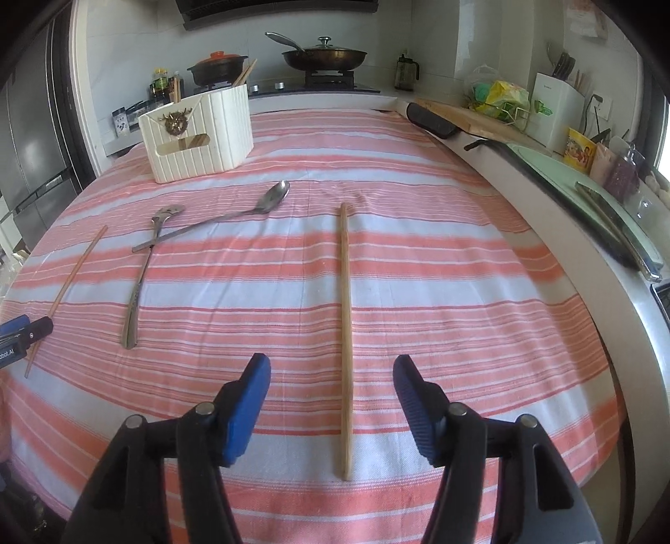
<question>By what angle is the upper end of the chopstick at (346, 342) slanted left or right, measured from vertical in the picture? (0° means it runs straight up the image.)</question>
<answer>Left by 1 degree</answer>
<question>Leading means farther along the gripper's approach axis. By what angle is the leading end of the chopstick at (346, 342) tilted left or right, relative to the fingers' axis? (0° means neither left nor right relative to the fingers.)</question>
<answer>Right by 2 degrees</answer>
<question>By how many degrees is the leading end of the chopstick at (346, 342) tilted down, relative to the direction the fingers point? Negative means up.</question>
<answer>-34</answer>
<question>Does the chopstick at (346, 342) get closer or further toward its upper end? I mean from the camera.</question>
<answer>Further</answer>
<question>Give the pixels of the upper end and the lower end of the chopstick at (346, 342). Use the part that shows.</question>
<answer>(343, 203) and (346, 480)</answer>
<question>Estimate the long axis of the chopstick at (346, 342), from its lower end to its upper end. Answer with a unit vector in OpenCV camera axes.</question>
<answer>x=0.01, y=-0.71, z=0.70</answer>
